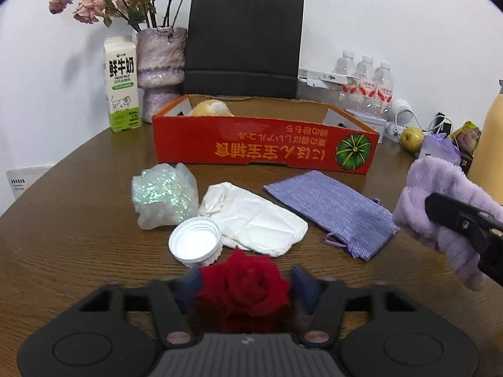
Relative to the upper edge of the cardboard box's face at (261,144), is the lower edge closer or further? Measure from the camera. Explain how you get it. Normal (right, down, forward): [0.04, 0.55, -0.84]
Result: further
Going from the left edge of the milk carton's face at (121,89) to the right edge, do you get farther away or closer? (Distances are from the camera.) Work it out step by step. Normal (right, down, forward): [0.63, 0.41, -0.66]
Result: farther away
